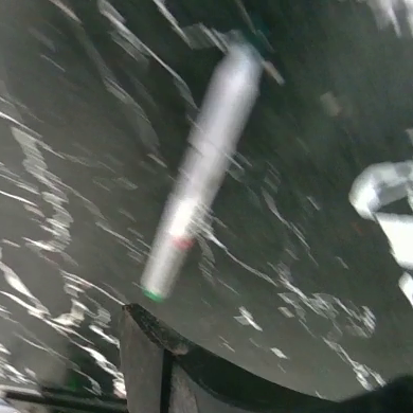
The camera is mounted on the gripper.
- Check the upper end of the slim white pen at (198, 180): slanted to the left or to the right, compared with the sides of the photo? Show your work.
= Ends: upper (252, 45); lower (150, 298)
Result: to the right
